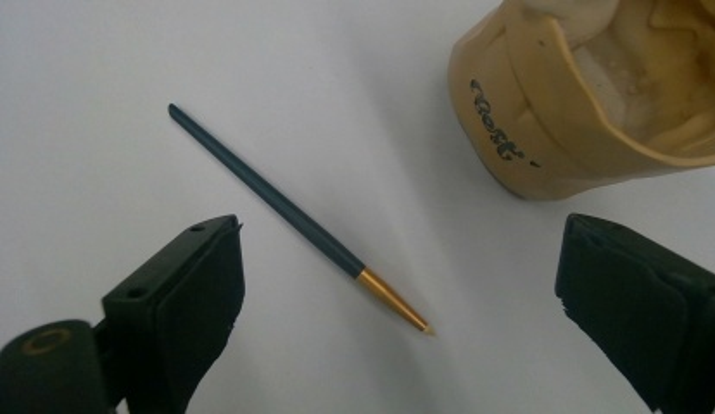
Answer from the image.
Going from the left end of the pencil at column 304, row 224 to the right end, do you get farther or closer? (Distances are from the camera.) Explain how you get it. Ends: right column 431, row 333; left column 167, row 106
Axis, left to right (right, down, forward): [0.76, 0.64, -0.08]
Result: Closer
